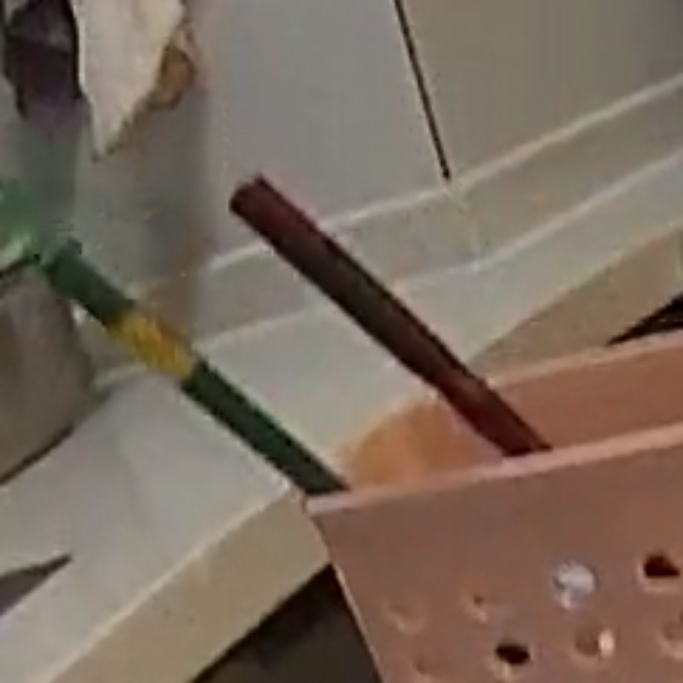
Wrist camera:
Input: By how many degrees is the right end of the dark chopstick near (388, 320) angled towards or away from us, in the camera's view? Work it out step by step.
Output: Ends: right (538, 457); left (238, 187)
Axis, left to right (right, down, forward): [0.74, 0.67, 0.02]
Result: 2° away
